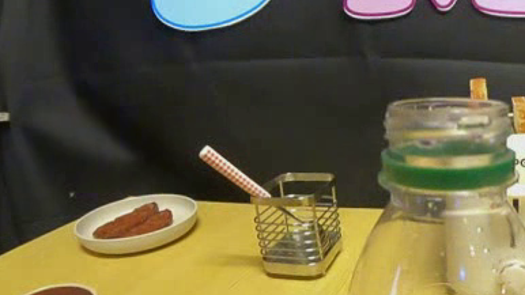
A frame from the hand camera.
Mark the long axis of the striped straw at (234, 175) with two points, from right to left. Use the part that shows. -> (267, 199) and (202, 150)
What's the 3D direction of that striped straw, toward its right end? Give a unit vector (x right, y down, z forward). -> (0.76, 0.65, 0.05)
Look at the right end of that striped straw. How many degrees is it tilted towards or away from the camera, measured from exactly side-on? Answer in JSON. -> {"direction": "away", "degrees": 3}
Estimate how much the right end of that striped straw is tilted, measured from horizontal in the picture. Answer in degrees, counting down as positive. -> 37
